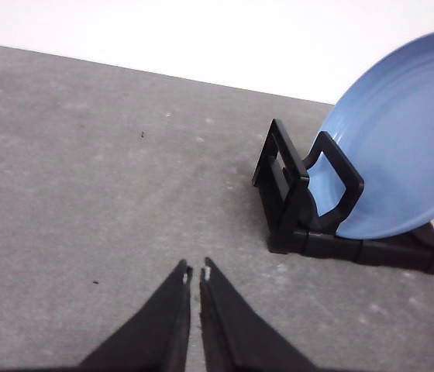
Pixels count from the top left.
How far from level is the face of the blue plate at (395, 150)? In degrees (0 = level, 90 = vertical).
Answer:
70°.
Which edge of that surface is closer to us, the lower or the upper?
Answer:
The lower edge.
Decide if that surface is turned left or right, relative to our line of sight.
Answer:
Left.
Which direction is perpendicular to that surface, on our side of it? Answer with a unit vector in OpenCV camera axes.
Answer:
[-0.85, -0.41, -0.34]
